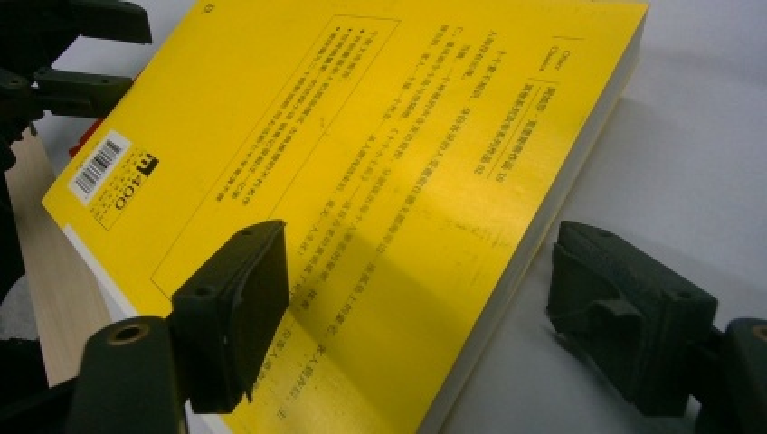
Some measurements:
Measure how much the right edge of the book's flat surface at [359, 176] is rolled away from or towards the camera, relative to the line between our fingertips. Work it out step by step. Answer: Normal (right, down, forward): [-0.39, -0.35, -0.85]
Line between the fingertips: [1.00, 0.01, 0.01]
Result: Towards by 24 degrees.
